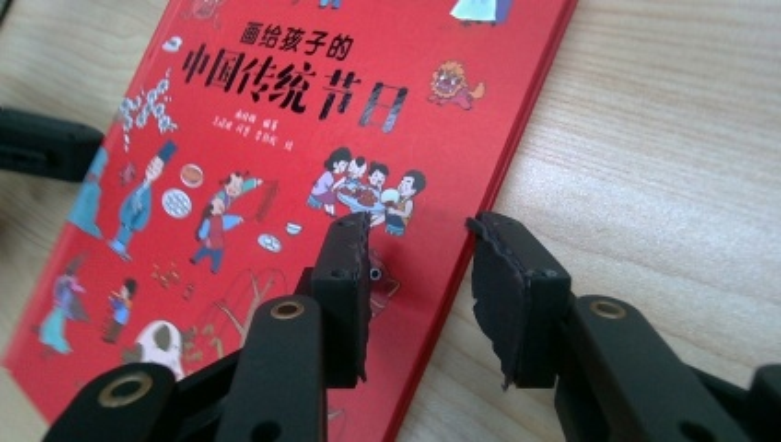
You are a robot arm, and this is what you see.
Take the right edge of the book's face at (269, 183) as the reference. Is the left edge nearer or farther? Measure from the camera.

Farther.

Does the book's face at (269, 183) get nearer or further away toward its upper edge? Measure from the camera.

Further away.

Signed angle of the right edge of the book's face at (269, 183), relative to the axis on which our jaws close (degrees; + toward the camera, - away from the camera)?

23

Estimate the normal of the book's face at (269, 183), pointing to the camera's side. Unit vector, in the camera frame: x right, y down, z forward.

[-0.39, -0.19, -0.90]

